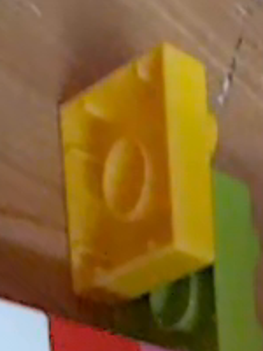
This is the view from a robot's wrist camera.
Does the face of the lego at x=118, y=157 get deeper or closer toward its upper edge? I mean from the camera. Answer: deeper
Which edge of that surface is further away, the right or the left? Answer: the left edge
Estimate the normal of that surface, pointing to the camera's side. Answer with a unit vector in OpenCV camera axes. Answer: x=-0.73, y=-0.20, z=-0.65
